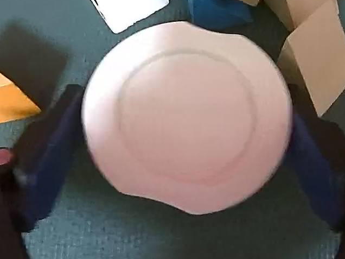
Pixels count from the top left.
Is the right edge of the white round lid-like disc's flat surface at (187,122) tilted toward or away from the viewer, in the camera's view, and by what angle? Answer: 0 degrees
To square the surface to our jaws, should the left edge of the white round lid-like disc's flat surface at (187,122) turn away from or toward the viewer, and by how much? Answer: Turn it 1 degree toward the viewer
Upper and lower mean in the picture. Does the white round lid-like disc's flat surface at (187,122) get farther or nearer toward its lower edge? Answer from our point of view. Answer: Nearer
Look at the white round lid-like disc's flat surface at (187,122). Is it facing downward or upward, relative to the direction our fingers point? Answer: Up
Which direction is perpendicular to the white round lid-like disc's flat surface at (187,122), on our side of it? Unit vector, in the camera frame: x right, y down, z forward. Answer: [-0.04, -0.13, -0.99]
